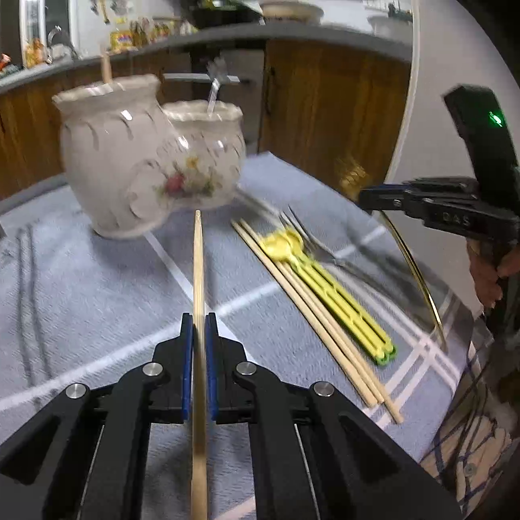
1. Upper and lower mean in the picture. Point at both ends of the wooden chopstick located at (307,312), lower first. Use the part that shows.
(373,407) and (231,220)
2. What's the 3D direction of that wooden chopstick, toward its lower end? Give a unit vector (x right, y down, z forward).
[0.54, 0.65, -0.54]
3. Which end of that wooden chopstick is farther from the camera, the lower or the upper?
The upper end.
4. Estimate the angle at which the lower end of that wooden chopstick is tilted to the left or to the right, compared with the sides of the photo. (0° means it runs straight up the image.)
To the right by 37°.
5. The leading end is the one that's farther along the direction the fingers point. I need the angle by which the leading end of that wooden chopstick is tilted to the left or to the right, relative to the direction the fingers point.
To the left by 25°.
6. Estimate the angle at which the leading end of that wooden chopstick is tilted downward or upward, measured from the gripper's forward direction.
Upward by 29°.
